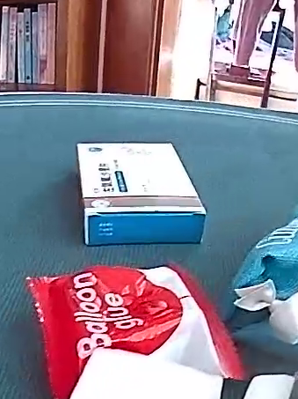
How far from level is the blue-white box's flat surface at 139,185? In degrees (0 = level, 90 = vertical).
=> 2 degrees.
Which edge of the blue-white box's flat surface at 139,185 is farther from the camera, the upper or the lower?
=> Upper.
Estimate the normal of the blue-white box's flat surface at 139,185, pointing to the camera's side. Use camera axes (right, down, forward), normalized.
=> x=0.07, y=-0.89, z=-0.45
